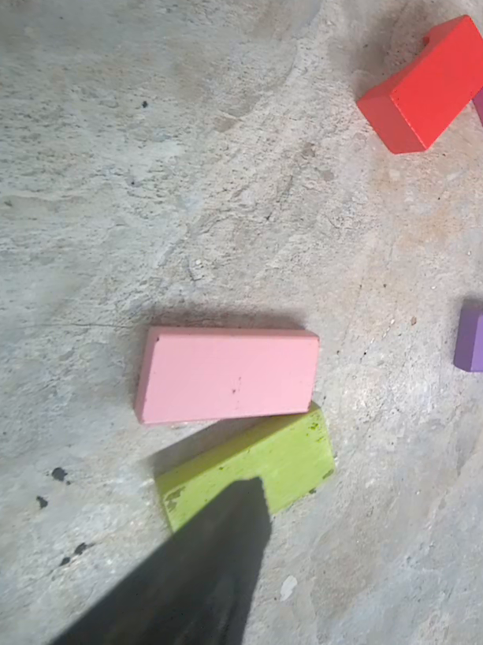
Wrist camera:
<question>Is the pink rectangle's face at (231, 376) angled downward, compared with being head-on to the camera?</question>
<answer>yes</answer>
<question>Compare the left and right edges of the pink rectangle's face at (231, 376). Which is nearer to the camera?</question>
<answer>left</answer>
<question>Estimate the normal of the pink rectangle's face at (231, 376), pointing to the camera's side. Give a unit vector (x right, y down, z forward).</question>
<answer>(0.27, 0.20, -0.94)</answer>
